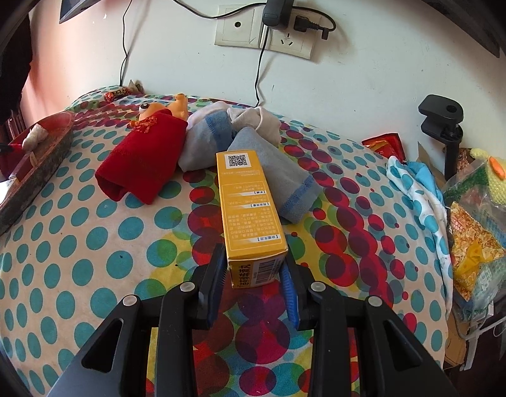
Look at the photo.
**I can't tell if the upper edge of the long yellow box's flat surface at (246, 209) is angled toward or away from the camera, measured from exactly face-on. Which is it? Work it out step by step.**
Normal (right, down, forward): x=0.02, y=-0.66, z=-0.75
Result: Away.

